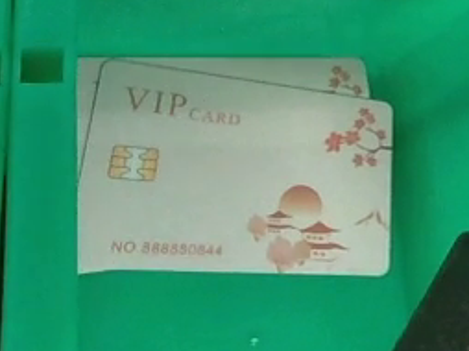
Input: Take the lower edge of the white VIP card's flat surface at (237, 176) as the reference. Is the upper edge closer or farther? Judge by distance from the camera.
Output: Farther.
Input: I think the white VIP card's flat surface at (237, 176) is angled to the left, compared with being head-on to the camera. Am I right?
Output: No.
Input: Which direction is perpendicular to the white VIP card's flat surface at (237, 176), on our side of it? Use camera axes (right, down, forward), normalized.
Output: (0.24, -0.17, -0.96)
